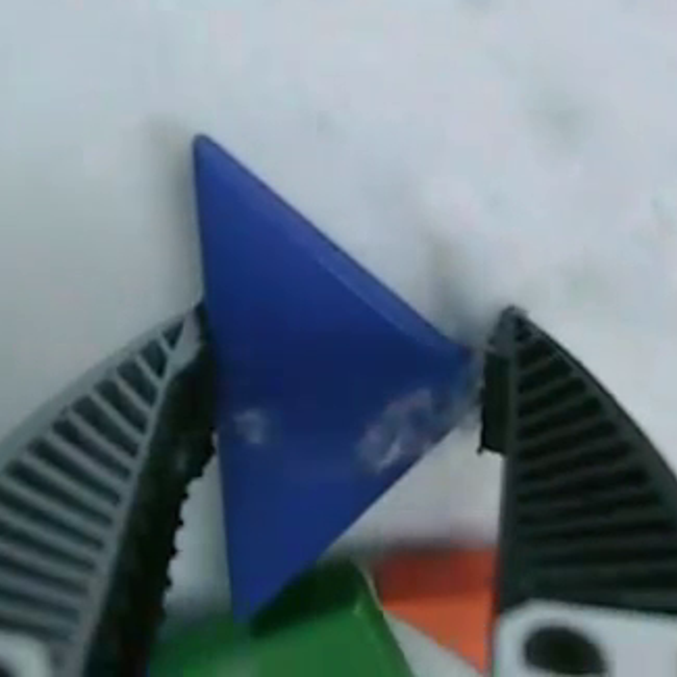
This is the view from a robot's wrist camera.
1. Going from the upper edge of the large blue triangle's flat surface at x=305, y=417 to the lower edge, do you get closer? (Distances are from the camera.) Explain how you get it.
Normal (right, down, forward): [-0.04, 0.44, -0.90]
Result: no
